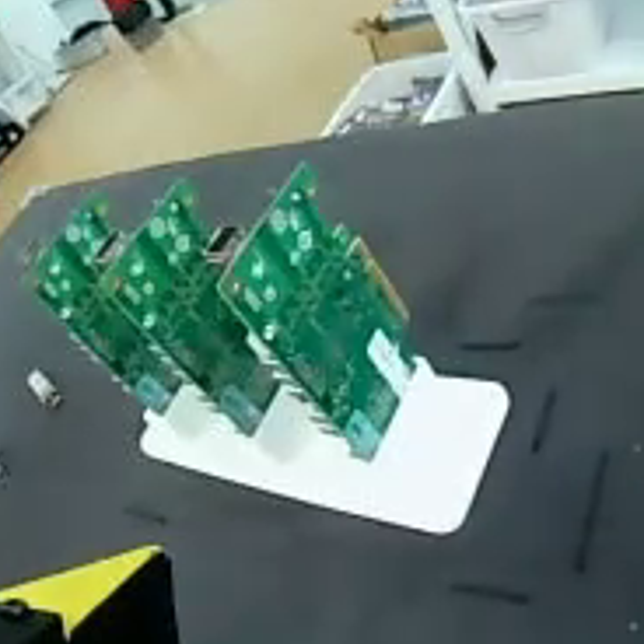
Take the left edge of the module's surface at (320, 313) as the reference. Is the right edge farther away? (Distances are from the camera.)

yes

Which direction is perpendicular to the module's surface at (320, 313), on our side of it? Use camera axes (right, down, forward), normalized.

[0.77, 0.12, -0.63]

